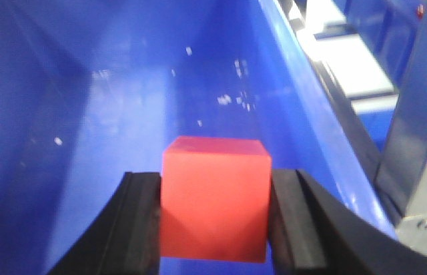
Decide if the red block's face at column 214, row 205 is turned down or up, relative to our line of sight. Down.
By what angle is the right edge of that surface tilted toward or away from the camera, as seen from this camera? 1° toward.
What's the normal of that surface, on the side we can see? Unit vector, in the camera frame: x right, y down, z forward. x=-0.02, y=0.21, z=-0.98
